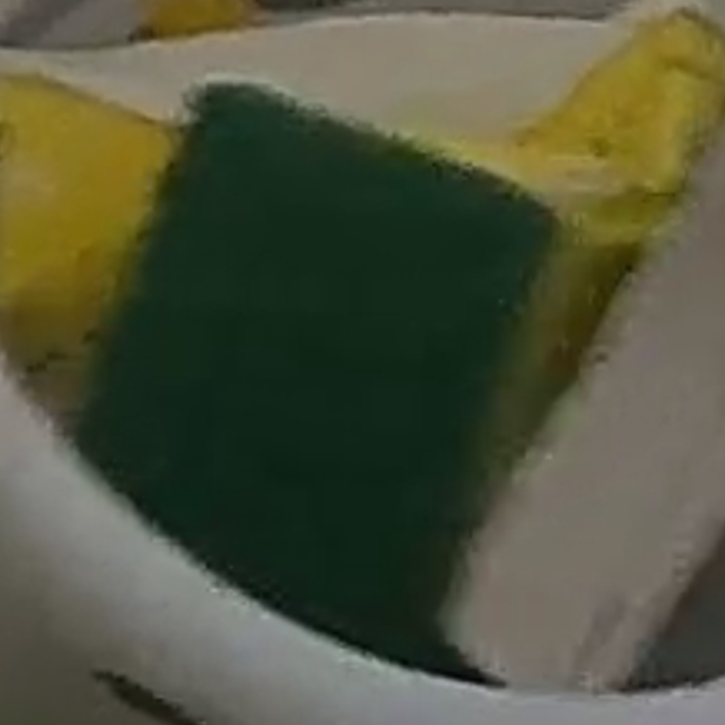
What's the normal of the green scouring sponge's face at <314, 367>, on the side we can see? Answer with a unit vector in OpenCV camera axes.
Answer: x=-0.21, y=0.09, z=-0.97
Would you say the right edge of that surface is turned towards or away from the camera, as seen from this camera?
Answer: Towards the camera.
